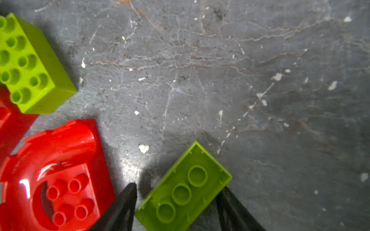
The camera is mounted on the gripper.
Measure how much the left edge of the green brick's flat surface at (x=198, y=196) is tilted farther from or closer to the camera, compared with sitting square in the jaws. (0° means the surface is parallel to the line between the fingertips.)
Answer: farther by 8 degrees
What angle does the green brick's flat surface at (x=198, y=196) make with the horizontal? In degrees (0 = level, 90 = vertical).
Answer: 6 degrees
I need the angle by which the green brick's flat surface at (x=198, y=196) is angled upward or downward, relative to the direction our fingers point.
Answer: up by 33 degrees
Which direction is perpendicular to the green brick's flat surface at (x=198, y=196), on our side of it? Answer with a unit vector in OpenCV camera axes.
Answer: (-0.07, -0.11, -0.99)
